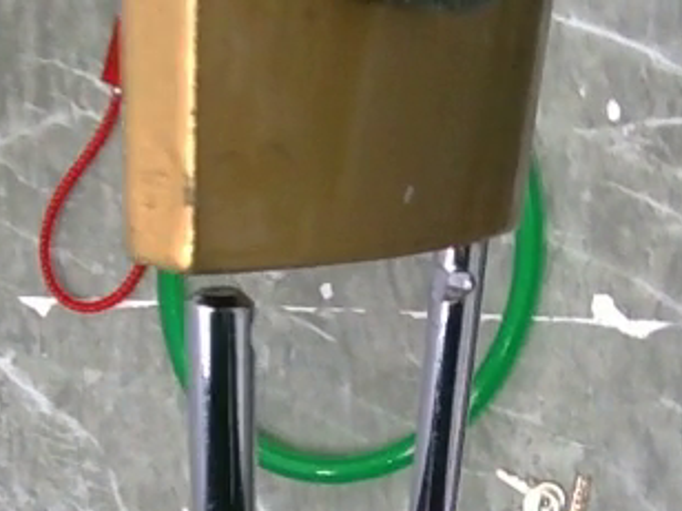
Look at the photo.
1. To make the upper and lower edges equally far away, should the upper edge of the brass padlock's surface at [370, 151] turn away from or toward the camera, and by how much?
Turn it away from the camera by 9°.
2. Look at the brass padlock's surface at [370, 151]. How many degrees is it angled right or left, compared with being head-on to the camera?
Right by 45°.
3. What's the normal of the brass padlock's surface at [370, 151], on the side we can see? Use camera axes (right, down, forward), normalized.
(0.68, 0.18, -0.71)
